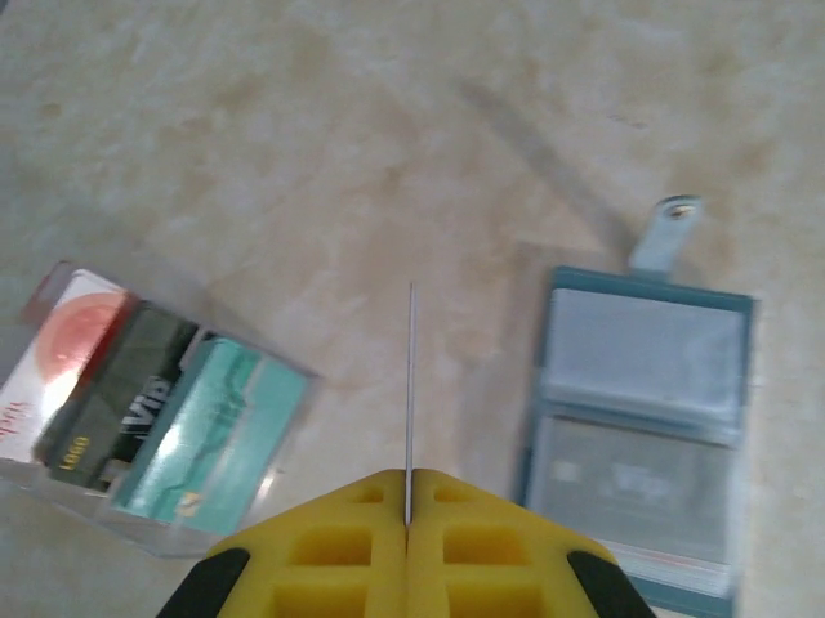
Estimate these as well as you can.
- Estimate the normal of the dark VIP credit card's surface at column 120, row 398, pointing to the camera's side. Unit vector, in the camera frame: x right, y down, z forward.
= [0.54, 0.02, -0.84]
